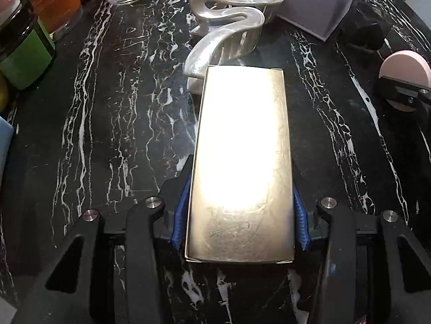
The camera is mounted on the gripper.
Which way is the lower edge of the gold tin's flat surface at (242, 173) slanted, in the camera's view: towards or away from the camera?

Towards

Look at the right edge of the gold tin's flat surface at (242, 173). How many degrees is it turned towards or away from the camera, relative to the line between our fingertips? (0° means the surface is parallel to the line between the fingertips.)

2° away

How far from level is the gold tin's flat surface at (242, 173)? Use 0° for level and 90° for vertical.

1°

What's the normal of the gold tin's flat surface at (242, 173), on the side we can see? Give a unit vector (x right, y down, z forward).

[-0.05, -0.31, -0.95]

